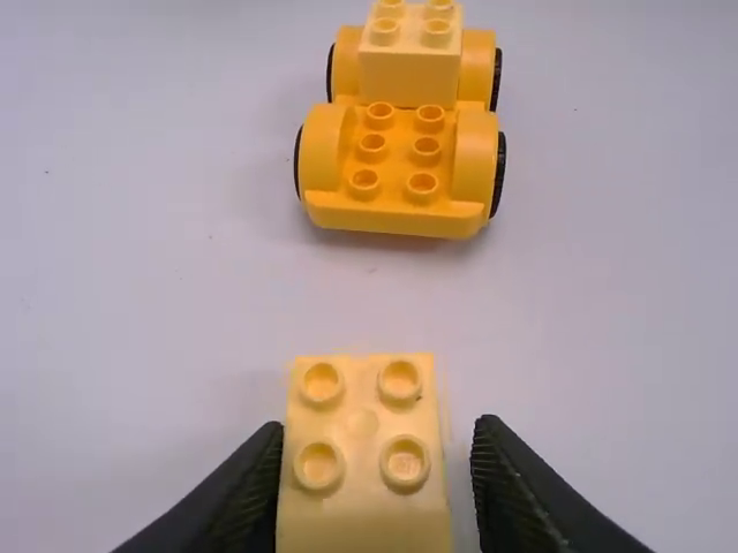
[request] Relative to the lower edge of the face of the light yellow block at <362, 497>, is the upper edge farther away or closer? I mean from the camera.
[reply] farther away
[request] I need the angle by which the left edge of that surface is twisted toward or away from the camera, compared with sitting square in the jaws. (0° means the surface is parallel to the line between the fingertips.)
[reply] toward the camera by 1°
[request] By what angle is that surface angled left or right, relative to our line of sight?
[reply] left by 1°
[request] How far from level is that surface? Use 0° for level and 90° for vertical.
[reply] 3°
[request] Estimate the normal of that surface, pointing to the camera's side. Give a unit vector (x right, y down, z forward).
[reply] x=0.00, y=-0.60, z=-0.80
